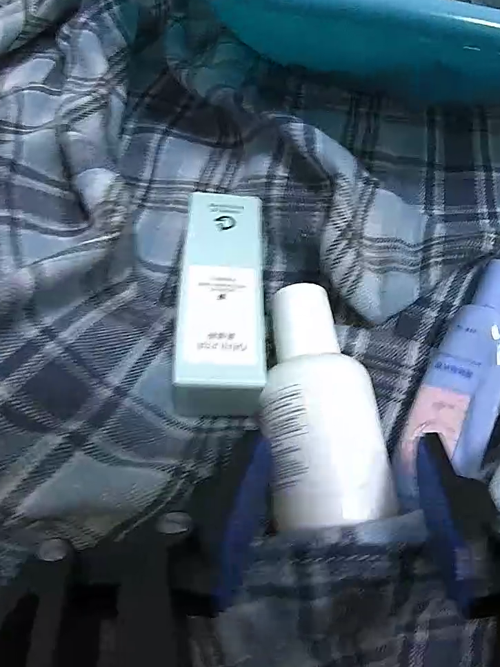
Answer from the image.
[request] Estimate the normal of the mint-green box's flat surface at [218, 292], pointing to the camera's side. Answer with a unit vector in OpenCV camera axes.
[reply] (0.02, -0.49, -0.87)
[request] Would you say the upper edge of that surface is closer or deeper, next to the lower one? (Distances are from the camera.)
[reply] Deeper
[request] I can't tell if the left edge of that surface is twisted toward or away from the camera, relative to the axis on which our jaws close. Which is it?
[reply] Toward the camera
